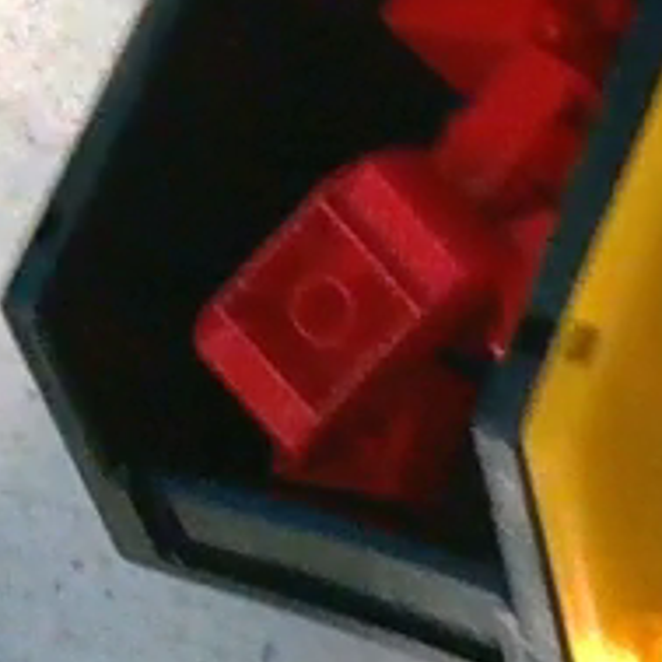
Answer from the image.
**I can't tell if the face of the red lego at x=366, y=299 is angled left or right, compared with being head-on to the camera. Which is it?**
Left

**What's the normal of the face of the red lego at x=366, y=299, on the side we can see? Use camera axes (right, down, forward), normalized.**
(-0.52, -0.06, -0.85)

